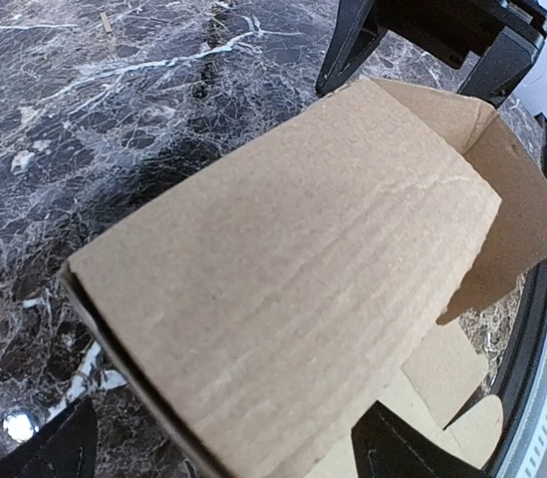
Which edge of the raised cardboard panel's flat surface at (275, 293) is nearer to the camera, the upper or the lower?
lower
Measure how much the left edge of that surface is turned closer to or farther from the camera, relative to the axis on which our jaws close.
5° closer
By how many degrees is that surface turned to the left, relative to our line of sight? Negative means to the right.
-13
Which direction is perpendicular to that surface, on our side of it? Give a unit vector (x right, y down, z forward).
x=0.21, y=-0.46, z=-0.86
